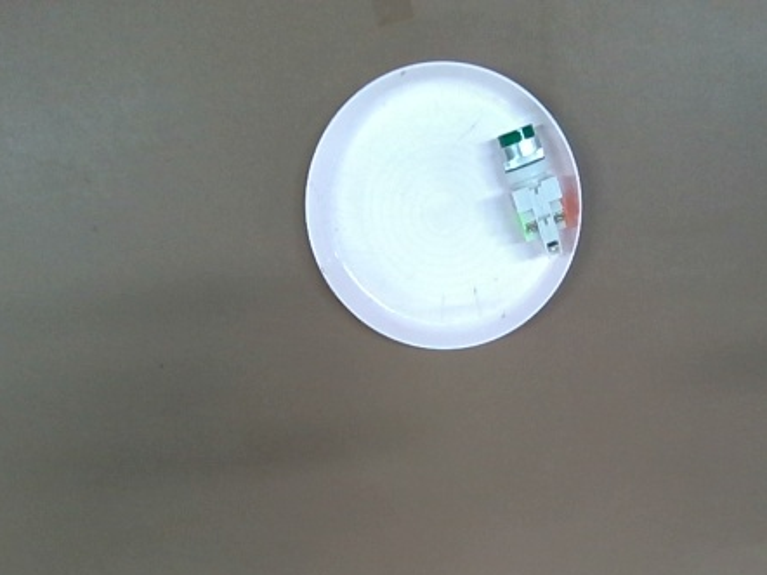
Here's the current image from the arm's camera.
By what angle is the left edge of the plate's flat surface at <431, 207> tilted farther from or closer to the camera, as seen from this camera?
Farther from the camera by 1°.
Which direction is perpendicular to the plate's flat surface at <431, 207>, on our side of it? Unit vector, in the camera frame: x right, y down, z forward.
x=-0.08, y=0.19, z=-0.98
